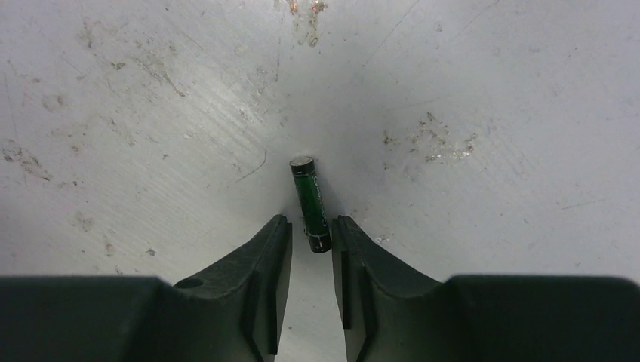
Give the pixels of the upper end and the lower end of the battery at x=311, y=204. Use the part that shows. x=300, y=156 and x=322, y=252
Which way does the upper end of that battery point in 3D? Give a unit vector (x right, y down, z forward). x=-0.20, y=-0.92, z=-0.35
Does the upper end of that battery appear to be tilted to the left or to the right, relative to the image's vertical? To the left
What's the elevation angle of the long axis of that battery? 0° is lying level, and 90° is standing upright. 3 deg
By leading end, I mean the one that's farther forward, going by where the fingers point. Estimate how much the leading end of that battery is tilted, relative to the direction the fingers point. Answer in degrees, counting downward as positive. -61
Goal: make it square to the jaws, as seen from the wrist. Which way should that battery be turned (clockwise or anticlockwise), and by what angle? Turn it clockwise by 13 deg
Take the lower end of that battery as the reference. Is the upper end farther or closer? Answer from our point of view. Closer
